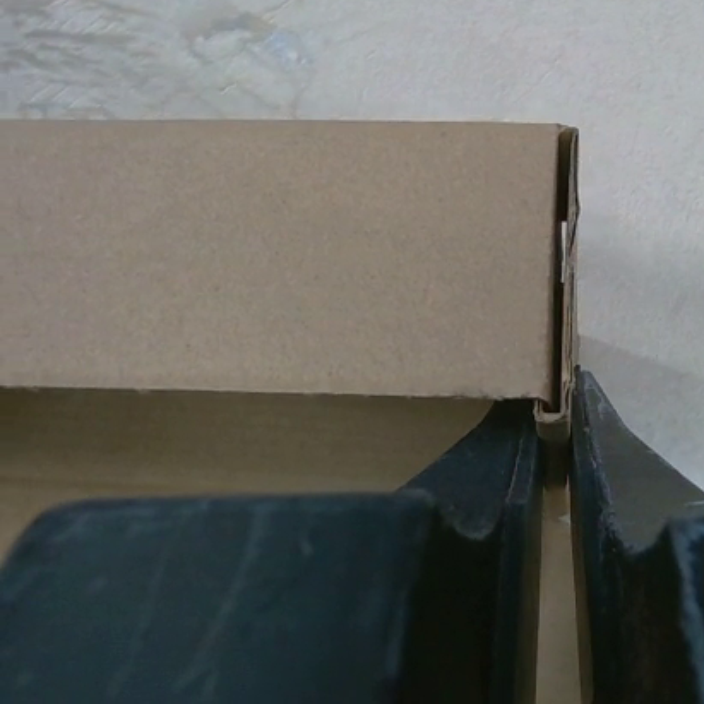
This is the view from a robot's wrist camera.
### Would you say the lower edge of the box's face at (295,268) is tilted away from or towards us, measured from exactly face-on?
Towards

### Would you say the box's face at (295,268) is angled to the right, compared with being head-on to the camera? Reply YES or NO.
NO

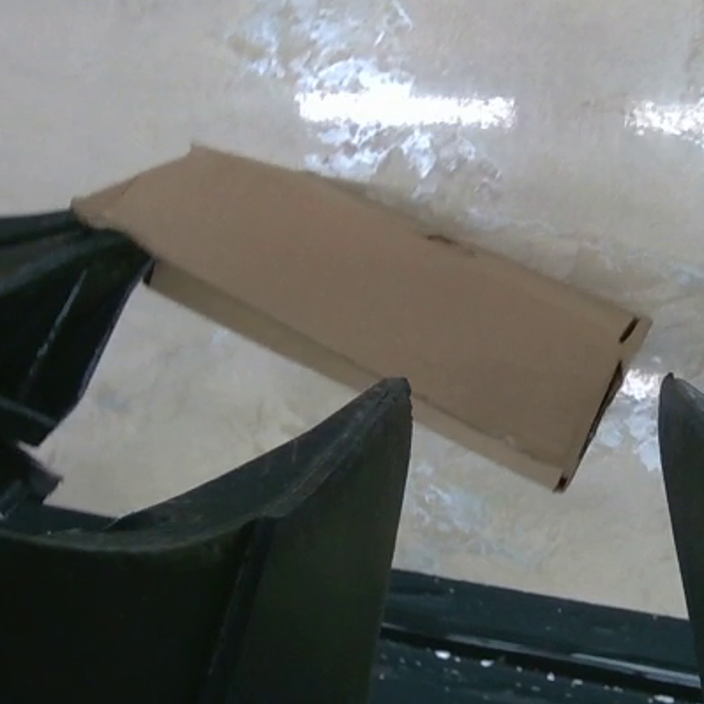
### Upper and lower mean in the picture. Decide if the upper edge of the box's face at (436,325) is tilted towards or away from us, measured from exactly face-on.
Away

